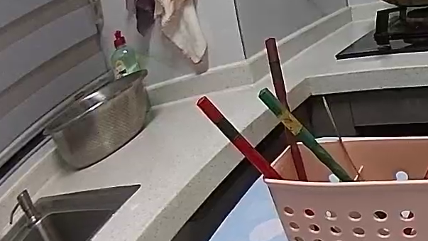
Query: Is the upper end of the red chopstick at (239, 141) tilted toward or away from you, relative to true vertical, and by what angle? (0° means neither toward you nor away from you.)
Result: toward me by 2°
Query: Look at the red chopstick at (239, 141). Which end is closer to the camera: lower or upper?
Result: the upper end
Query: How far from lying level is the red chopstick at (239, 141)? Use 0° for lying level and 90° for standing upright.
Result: 66°
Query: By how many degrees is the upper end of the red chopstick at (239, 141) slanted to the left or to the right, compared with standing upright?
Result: to the left by 24°
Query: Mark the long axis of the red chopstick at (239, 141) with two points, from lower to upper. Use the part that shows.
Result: (280, 182) and (199, 98)
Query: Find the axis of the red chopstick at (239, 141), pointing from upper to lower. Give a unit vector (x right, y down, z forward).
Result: x=0.69, y=0.67, z=0.27
